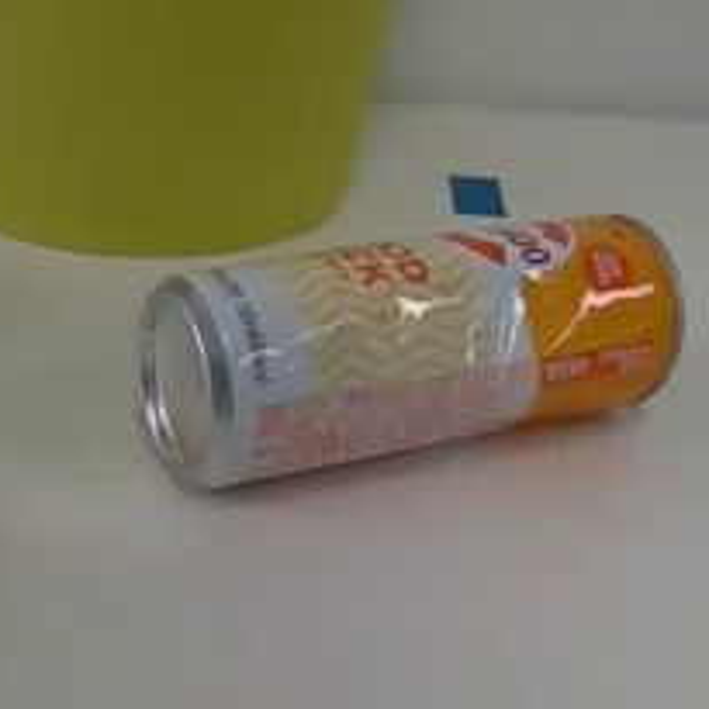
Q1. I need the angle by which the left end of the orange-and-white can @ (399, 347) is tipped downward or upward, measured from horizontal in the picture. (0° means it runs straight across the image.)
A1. downward by 10 deg

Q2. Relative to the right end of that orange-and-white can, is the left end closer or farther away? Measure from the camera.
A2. closer

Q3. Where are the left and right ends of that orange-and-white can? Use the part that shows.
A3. (140, 392) and (680, 298)

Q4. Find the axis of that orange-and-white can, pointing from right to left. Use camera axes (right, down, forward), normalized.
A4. (-0.87, 0.14, -0.47)

